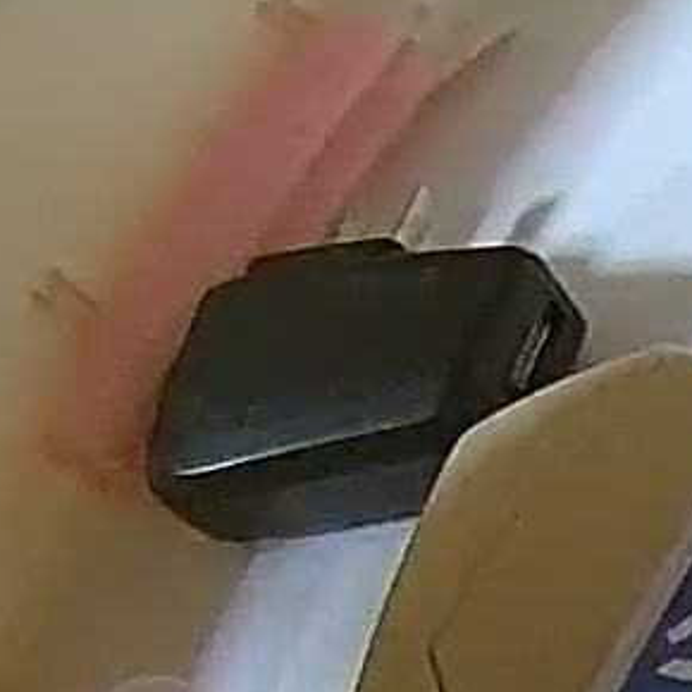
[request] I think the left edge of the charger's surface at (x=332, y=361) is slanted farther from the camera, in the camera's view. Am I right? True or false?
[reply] True.
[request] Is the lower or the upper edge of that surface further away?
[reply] The upper edge.
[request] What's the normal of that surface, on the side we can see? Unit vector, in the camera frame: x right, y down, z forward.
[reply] [-0.53, -0.51, -0.67]
